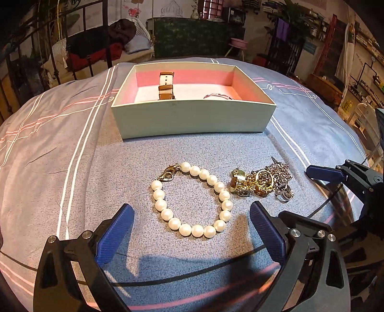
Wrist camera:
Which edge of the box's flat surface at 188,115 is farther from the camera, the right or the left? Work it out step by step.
Normal (right, down, forward): (0.15, 0.77, -0.62)
Result: the right edge

